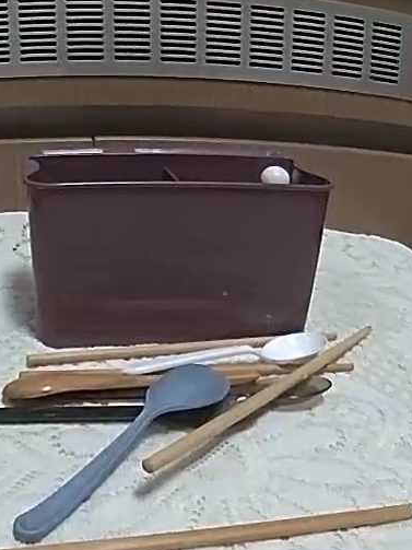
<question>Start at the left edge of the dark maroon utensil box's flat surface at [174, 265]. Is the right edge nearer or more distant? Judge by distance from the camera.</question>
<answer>more distant</answer>
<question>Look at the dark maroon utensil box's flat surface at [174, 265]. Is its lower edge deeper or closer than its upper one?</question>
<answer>deeper</answer>
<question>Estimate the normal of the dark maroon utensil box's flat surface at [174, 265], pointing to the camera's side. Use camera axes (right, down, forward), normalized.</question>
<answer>[0.26, 0.42, -0.87]</answer>
